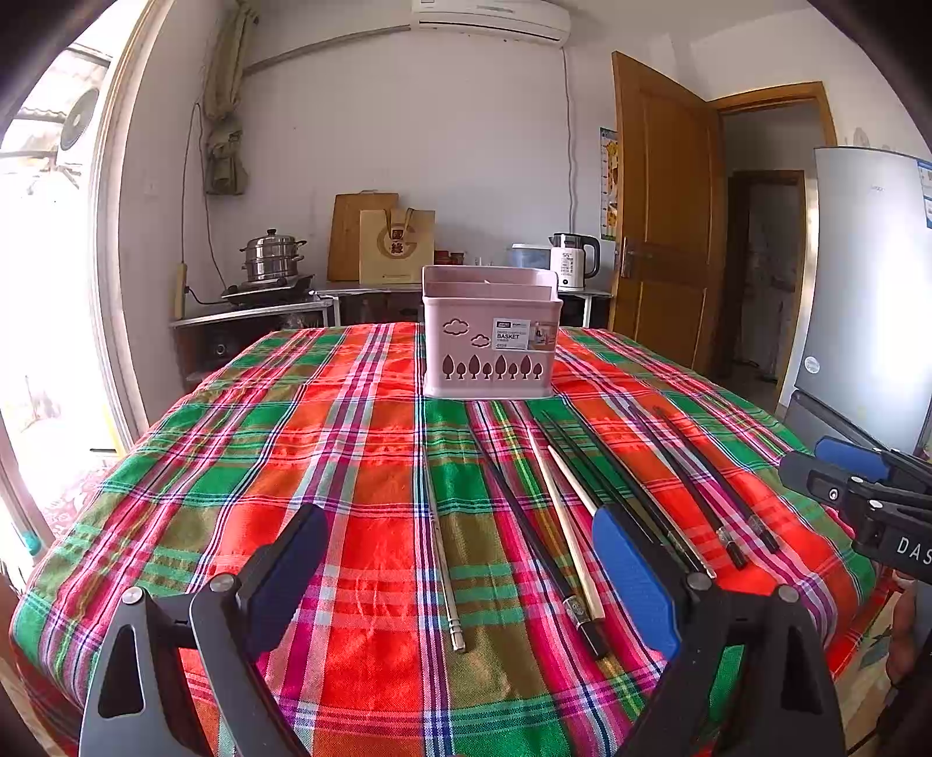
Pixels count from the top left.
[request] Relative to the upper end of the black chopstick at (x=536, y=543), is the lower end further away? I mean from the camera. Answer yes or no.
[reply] No
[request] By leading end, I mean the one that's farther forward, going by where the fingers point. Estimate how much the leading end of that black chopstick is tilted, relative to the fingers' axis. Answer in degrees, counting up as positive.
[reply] 9
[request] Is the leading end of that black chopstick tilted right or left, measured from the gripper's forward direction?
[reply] Left
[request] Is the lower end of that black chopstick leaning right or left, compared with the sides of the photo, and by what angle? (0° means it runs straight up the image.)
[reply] Right by 30 degrees
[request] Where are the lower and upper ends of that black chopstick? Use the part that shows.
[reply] (x=603, y=657) and (x=468, y=426)
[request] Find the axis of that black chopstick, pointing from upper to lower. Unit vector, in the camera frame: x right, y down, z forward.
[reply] (0.26, 0.33, -0.91)
